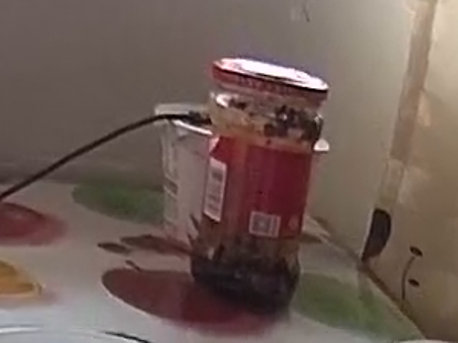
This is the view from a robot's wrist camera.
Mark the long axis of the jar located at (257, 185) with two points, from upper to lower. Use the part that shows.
(269, 63) and (240, 306)

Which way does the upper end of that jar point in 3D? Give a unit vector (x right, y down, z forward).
x=0.14, y=-0.97, z=-0.21

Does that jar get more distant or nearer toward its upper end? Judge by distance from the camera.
Nearer.

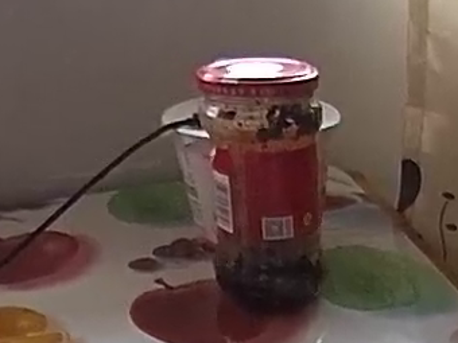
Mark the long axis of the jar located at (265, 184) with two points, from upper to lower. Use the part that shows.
(255, 57) and (270, 312)

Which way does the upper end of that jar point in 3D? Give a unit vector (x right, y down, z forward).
x=-0.06, y=-0.95, z=-0.31

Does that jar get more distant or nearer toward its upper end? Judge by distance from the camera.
Nearer.

